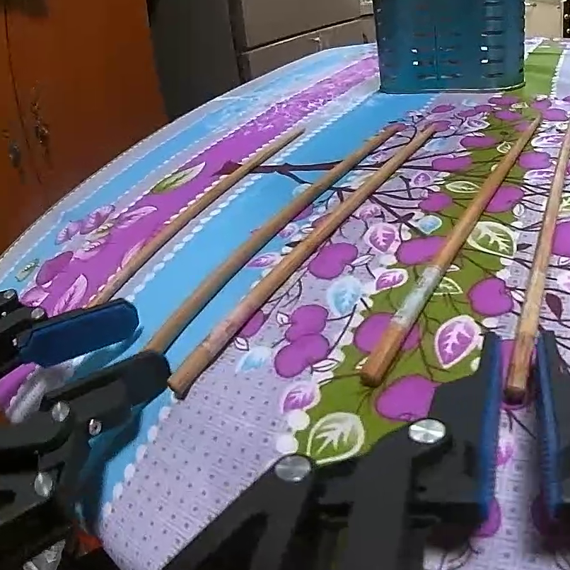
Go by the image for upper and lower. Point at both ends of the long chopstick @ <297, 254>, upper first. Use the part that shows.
<437, 128> and <175, 393>
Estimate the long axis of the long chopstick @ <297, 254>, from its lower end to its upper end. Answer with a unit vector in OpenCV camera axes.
x=0.61, y=-0.62, z=0.50
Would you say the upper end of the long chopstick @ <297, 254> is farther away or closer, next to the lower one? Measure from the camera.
farther away
